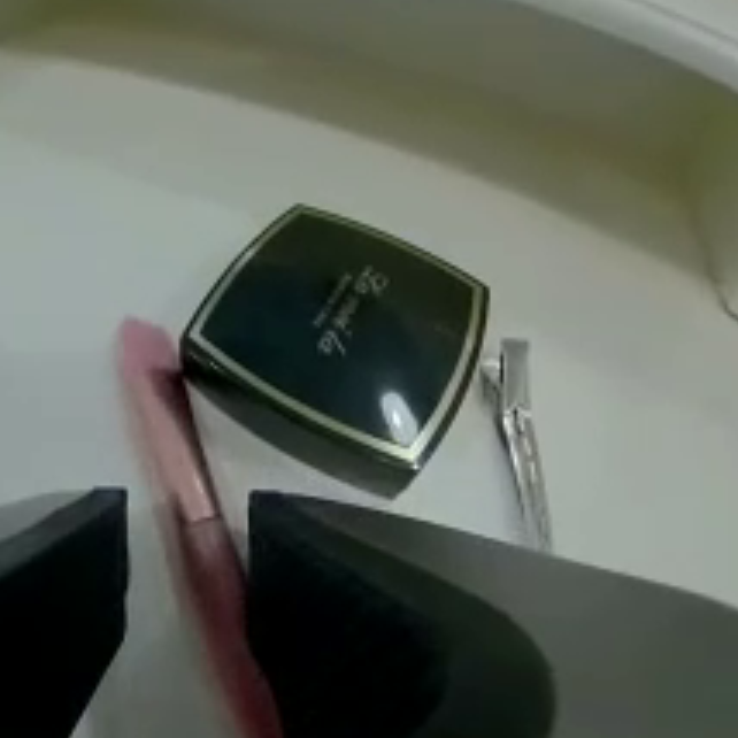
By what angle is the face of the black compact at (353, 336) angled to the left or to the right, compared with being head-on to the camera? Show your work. Normal (right, down, forward): [0.22, -0.47, -0.85]
Result: 13 deg to the right
